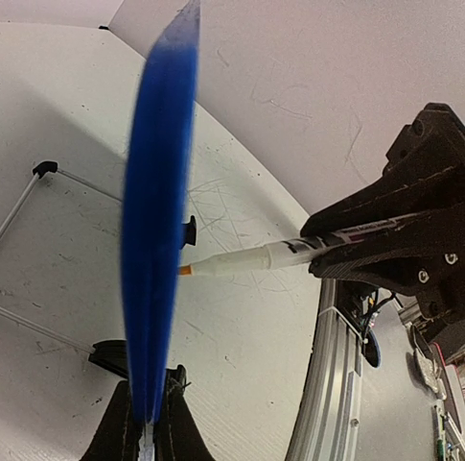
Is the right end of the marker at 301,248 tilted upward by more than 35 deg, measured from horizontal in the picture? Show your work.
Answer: Ends: right 420,216; left 180,275
Result: No.
